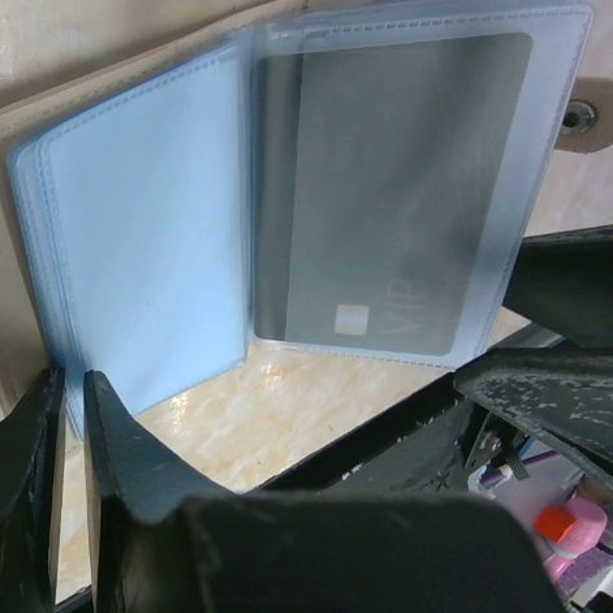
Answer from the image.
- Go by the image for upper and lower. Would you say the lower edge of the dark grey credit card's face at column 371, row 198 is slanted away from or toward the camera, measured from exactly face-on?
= Away from the camera
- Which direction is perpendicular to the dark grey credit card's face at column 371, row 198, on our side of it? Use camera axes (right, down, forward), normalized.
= x=-0.15, y=0.53, z=-0.84
